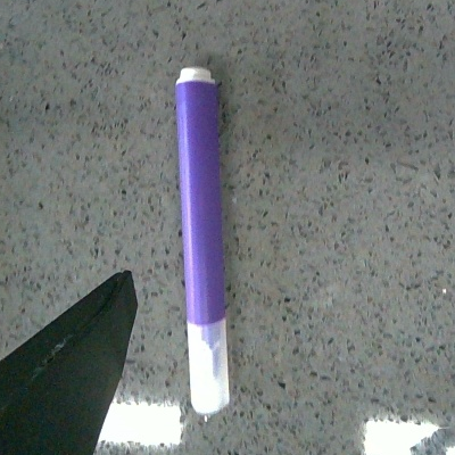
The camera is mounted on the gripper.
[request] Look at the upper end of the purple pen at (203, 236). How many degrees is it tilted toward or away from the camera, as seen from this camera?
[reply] 7 deg toward
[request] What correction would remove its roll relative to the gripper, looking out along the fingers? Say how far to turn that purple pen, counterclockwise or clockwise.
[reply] turn it 4 deg clockwise
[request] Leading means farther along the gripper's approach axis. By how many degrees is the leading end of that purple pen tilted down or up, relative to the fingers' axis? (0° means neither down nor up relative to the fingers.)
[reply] 61 deg up
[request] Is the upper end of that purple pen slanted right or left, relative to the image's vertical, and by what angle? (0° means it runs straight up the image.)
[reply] 3 deg left
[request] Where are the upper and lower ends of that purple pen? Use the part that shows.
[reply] (195, 67) and (211, 414)
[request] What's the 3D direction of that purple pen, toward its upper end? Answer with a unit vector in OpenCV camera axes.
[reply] (-0.05, -0.99, -0.09)
